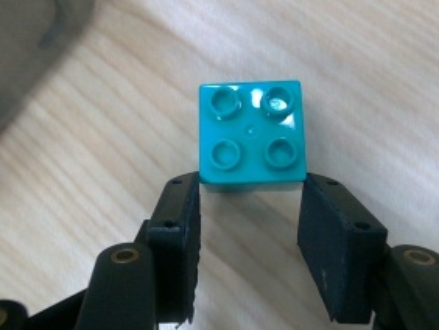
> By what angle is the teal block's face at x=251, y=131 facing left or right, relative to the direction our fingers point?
Left by 4 degrees.
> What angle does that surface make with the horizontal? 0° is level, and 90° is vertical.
3 degrees.
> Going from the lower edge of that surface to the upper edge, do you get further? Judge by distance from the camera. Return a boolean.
True
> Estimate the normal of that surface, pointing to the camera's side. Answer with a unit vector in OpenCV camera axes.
[-0.05, -0.15, -0.99]
